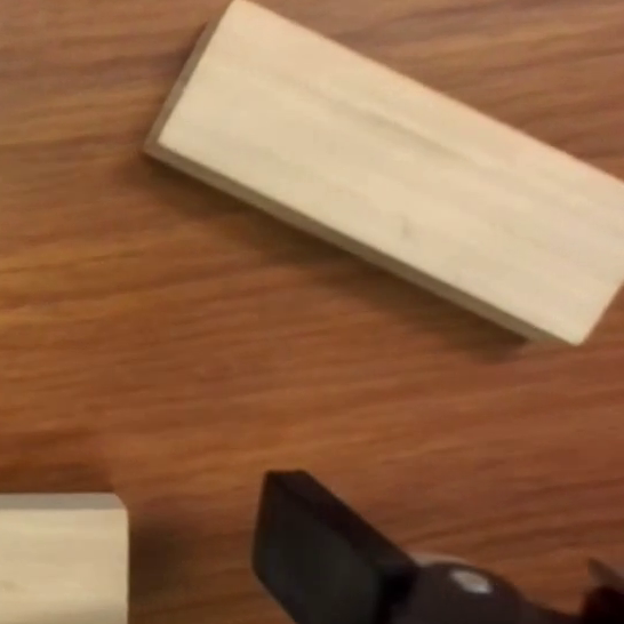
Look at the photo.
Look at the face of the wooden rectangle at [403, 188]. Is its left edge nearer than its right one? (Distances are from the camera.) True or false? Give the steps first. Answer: Normal (right, down, forward): (0.35, 0.07, -0.94)
Result: True
